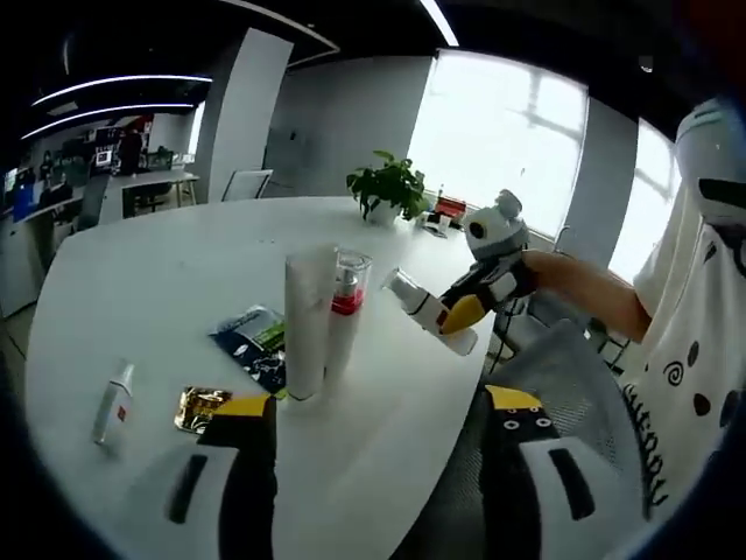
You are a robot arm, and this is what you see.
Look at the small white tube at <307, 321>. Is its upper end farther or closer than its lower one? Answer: Closer
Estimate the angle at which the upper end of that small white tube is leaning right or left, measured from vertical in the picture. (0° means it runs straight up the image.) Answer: 5° right
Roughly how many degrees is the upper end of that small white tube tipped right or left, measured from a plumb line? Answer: 0°
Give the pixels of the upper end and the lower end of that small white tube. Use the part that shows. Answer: <316, 243> and <303, 400>
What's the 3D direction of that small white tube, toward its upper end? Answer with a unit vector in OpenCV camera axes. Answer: [0.21, -0.90, -0.37]
